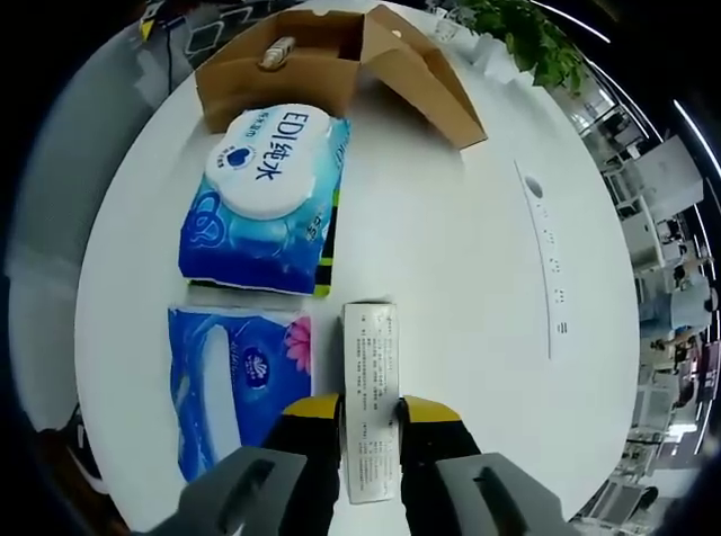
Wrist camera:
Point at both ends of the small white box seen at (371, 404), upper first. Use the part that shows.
(374, 303) and (368, 503)
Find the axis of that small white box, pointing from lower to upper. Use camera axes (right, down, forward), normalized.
(0.04, -0.96, 0.27)
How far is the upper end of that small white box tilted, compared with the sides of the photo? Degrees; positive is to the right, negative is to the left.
2
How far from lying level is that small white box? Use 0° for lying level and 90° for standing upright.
2 degrees
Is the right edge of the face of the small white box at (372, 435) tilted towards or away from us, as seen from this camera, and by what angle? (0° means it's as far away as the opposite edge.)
4 degrees away
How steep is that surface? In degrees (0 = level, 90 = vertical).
11 degrees
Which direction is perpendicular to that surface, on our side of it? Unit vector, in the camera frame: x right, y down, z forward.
(0.01, -0.24, -0.97)
